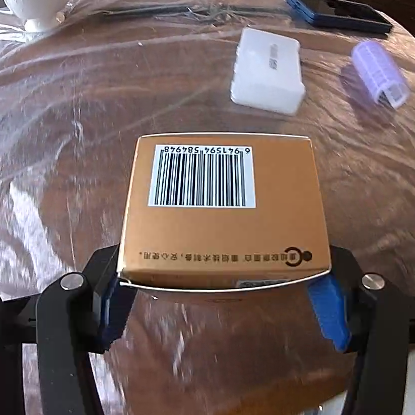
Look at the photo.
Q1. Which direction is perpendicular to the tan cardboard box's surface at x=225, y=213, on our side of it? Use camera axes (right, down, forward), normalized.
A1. (0.01, -0.37, -0.93)

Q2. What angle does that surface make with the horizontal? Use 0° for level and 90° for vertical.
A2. 8°

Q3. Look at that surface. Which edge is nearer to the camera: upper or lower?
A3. lower

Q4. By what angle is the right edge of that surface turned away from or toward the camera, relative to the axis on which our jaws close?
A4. away by 2°

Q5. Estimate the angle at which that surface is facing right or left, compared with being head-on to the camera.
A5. right by 4°

